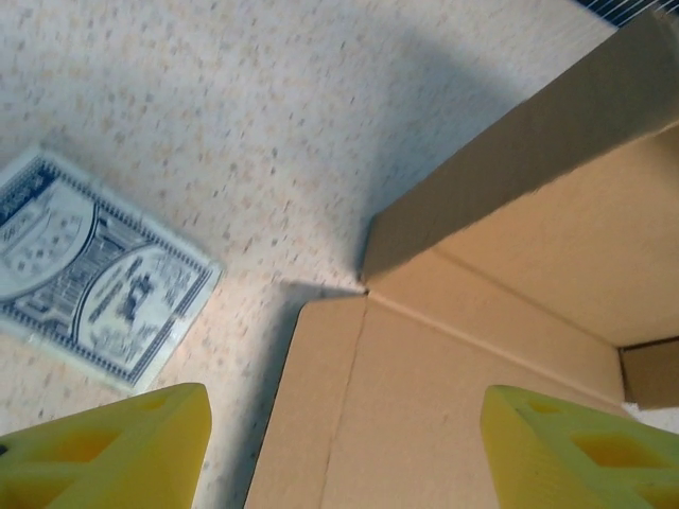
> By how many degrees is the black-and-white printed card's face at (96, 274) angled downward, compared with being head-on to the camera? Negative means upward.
-10
